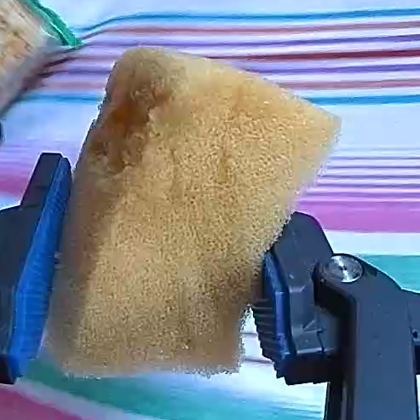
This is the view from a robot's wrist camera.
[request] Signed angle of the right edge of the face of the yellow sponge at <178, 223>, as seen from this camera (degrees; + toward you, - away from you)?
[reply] 17
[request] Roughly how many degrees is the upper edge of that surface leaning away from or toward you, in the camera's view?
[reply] Away by 2 degrees.
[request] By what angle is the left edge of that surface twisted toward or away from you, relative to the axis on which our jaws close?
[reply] Away by 21 degrees.
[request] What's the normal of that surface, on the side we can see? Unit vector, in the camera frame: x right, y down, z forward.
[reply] x=-0.24, y=-0.06, z=-0.97
